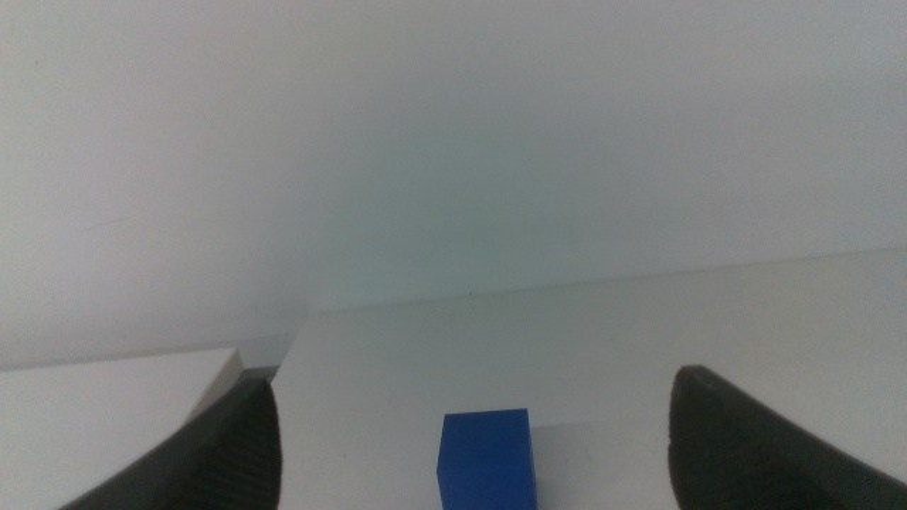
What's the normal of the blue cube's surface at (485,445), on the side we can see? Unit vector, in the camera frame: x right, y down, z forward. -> x=-0.15, y=-0.91, z=-0.38
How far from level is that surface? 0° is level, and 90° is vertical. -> 2 deg
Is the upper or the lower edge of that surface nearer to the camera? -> Lower
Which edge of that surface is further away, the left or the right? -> Left
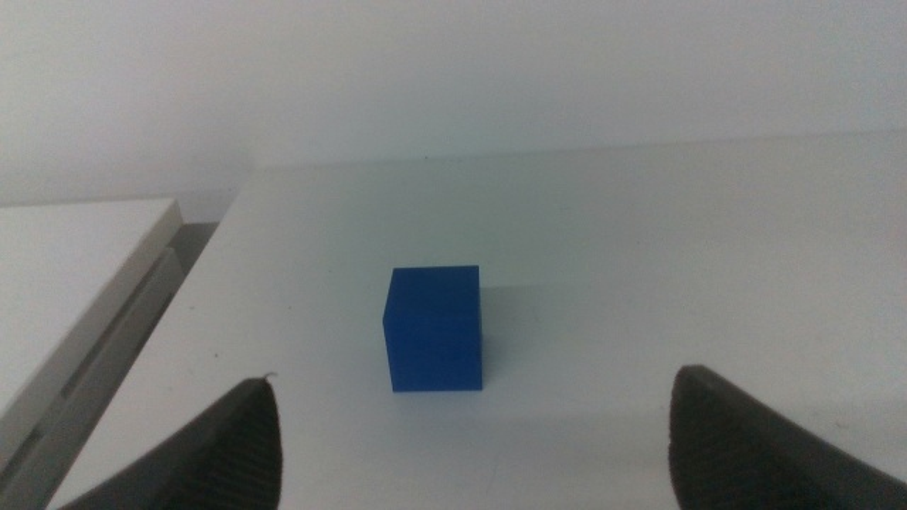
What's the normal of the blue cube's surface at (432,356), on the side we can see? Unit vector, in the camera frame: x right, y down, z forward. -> x=0.00, y=0.50, z=-0.87
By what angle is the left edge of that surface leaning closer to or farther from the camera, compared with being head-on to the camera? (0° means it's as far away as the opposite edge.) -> 2 deg farther
